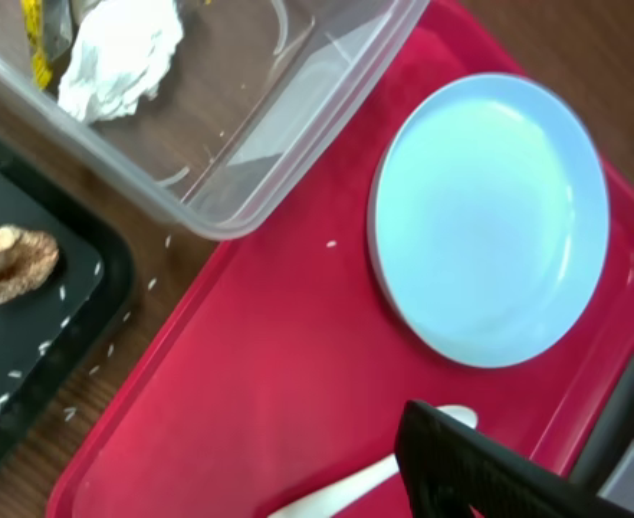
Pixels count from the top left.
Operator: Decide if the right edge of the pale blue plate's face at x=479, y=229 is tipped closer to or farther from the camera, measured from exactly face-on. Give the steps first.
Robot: Normal (right, down, forward): [0.50, 0.02, -0.86]
Result: farther
